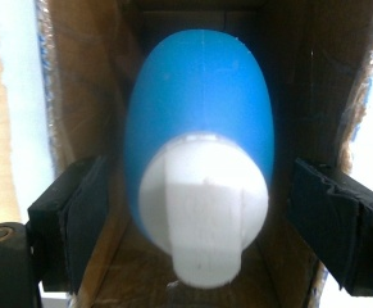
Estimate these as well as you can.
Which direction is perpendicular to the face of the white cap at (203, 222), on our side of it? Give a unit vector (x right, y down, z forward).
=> x=-0.08, y=0.05, z=-1.00
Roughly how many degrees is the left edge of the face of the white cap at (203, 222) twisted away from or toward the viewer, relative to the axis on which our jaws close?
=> away by 8°
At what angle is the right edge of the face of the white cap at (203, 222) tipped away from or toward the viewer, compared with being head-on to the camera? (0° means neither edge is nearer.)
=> toward by 1°
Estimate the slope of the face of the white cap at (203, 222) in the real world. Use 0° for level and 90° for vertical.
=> 13°
